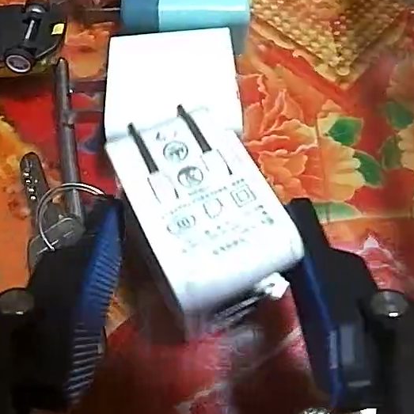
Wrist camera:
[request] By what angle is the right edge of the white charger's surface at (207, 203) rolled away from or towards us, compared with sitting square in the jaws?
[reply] towards by 5°
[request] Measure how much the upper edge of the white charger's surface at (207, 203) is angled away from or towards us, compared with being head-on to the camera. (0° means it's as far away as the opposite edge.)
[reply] away by 30°
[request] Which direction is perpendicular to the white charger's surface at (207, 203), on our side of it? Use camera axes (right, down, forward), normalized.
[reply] [-0.06, -0.50, -0.86]
